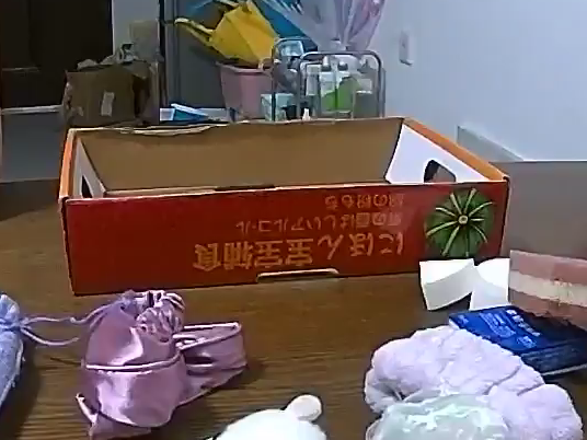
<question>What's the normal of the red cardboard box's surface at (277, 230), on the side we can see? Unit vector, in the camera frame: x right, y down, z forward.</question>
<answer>(0.23, 0.36, -0.90)</answer>
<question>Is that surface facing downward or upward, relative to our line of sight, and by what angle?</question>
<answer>down by 22 degrees</answer>
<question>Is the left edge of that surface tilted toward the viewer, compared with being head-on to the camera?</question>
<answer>yes</answer>
